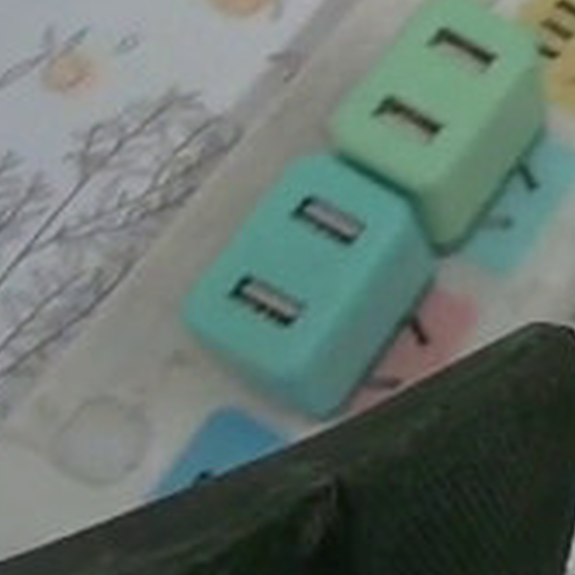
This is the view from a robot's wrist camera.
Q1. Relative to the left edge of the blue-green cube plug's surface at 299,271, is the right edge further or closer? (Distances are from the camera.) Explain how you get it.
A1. Normal (right, down, forward): x=-0.18, y=-0.27, z=-0.95
Result: Closer

